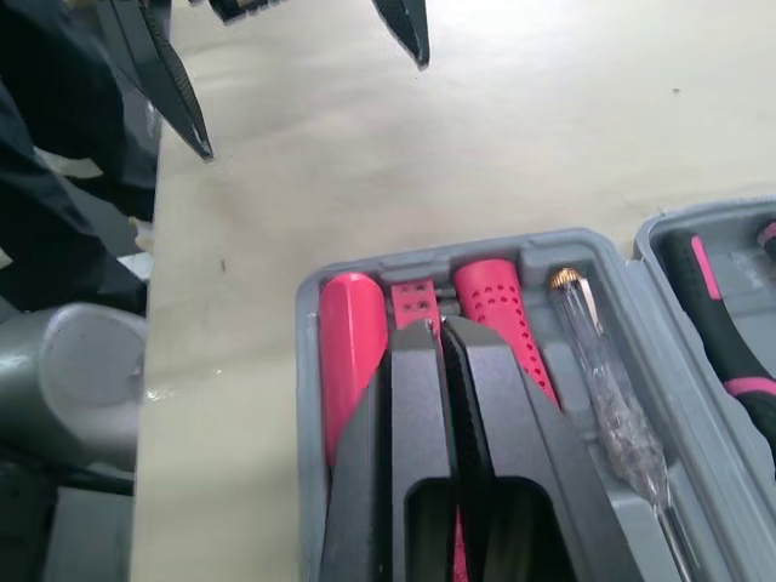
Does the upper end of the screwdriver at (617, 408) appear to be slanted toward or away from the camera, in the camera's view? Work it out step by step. Ends: upper (560, 270); lower (689, 580)
Axis, lower to upper (right, down, forward): x=-0.14, y=-0.82, z=0.55
Result: Away from the camera.
